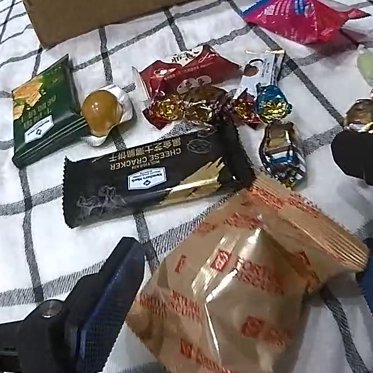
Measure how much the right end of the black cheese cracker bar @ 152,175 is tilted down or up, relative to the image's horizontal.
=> 16° up
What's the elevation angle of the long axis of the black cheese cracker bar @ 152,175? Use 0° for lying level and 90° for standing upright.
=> 0°
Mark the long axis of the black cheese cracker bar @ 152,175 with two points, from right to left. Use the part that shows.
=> 246,148 and 59,202
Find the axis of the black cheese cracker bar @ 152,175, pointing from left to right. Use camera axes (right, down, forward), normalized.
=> x=0.96, y=-0.27, z=-0.04
